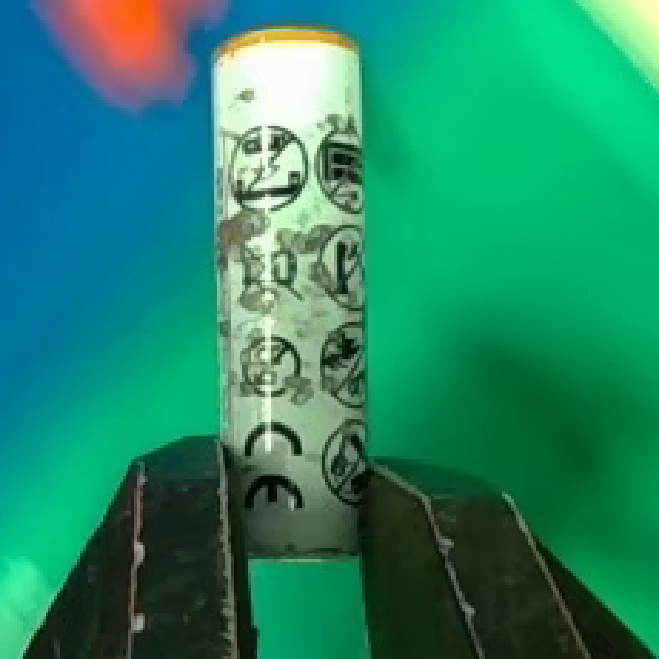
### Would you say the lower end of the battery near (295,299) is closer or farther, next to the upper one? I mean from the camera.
closer

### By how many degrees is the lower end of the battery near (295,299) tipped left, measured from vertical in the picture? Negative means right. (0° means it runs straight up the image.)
-2

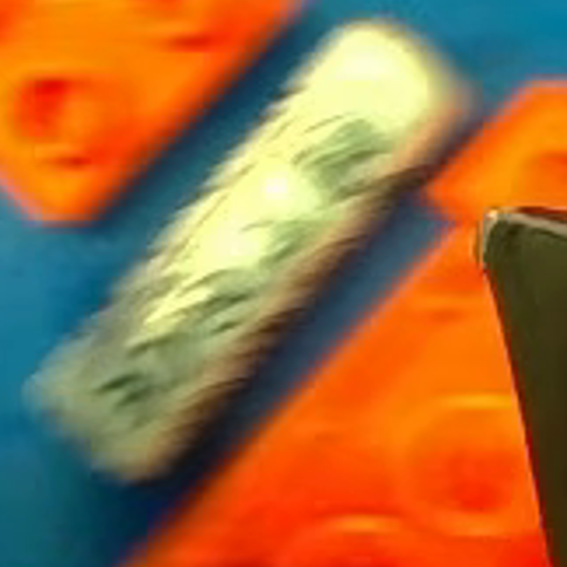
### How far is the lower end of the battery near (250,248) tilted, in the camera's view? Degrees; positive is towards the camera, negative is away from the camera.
4

